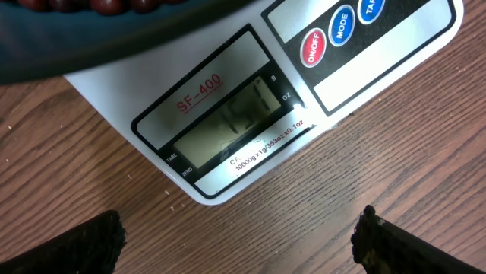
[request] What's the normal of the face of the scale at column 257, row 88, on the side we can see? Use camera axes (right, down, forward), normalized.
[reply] x=0.10, y=0.39, z=-0.92
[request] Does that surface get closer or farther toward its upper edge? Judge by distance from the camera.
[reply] Closer.
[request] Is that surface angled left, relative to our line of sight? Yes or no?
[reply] No.
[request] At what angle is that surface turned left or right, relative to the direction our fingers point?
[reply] Right by 6 deg.
